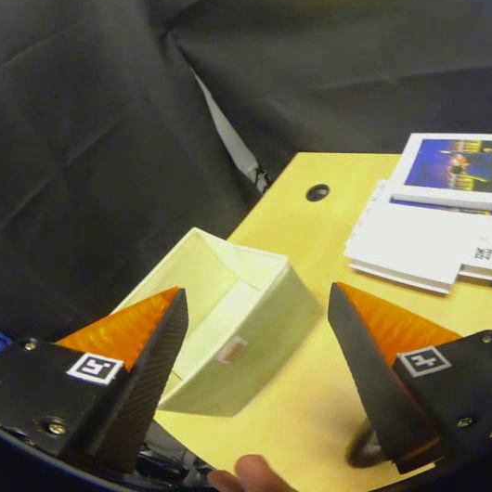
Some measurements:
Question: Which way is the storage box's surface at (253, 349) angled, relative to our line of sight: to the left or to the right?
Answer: right

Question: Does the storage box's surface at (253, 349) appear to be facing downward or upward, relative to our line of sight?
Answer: down

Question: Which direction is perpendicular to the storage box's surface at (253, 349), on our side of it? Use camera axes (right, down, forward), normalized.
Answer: [0.68, 0.28, -0.68]

